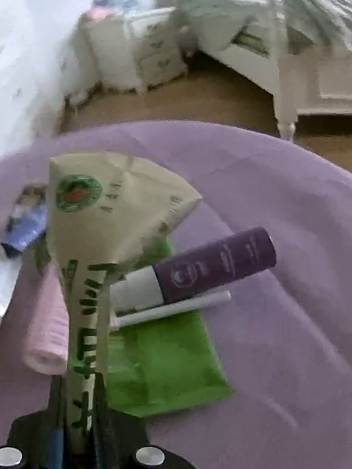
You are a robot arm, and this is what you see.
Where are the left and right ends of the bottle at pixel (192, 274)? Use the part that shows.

(111, 303) and (273, 244)

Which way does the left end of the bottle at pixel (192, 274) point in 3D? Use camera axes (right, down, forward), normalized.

[-0.93, 0.35, -0.05]

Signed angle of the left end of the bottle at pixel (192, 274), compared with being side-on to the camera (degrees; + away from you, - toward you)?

-3

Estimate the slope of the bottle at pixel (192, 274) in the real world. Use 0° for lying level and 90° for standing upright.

7°

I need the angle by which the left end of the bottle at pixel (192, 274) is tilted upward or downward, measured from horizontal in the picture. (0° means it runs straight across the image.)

downward by 20°

